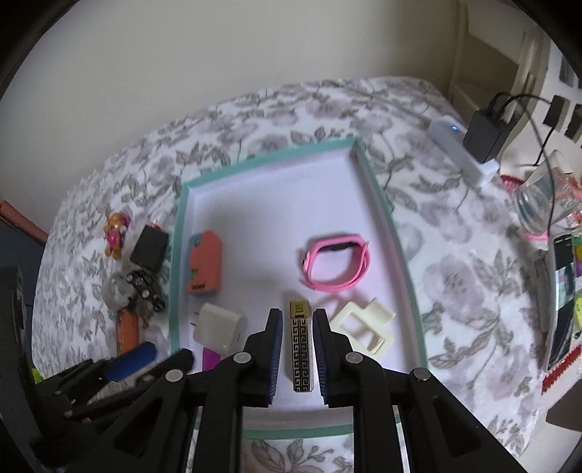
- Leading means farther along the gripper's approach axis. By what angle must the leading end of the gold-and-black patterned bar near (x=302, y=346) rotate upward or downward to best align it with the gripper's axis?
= Turn it downward by 55°
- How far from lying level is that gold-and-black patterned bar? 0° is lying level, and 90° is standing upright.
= 2°
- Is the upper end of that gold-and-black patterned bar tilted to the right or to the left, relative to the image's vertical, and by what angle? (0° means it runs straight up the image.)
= To the left by 4°
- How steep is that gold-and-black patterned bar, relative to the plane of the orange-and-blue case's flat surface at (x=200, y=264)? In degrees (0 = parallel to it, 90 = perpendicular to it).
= 3°
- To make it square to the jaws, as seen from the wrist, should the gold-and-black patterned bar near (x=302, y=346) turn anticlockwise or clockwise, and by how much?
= Turn it clockwise by 5°
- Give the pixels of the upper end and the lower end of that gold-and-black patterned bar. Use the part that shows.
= (x=298, y=298) and (x=306, y=392)
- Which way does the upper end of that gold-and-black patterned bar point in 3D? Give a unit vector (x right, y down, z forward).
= x=-0.06, y=-0.90, z=0.43
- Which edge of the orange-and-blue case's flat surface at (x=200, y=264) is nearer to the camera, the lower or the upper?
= The lower edge
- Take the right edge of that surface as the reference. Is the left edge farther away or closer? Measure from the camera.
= Farther away
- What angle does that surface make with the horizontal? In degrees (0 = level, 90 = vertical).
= 2°
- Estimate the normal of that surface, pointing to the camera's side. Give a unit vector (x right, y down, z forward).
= x=-0.23, y=-0.45, z=-0.86
